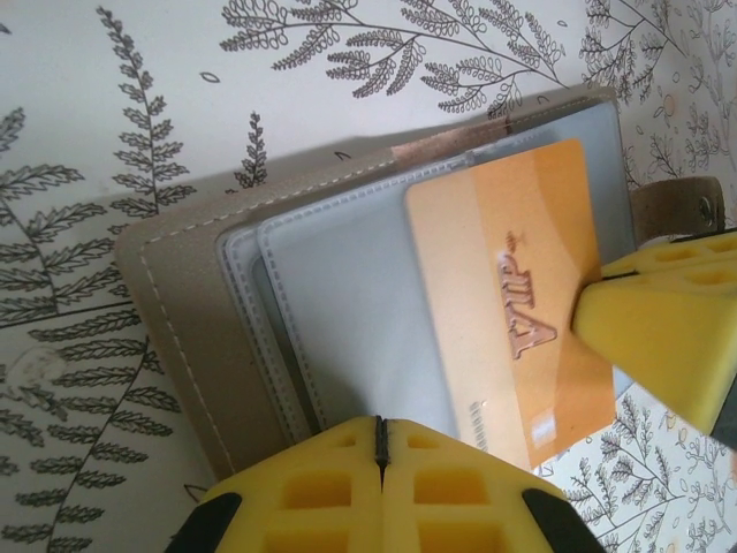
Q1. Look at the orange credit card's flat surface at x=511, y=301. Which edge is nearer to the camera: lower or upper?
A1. upper

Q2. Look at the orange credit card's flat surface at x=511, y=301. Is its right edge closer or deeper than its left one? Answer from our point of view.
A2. deeper

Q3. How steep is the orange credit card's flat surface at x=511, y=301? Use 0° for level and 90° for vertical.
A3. 9 deg

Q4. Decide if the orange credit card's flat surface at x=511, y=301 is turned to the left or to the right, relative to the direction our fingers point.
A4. right

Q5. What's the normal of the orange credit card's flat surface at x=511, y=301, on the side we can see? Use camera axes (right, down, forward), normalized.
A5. x=0.44, y=0.12, z=-0.89

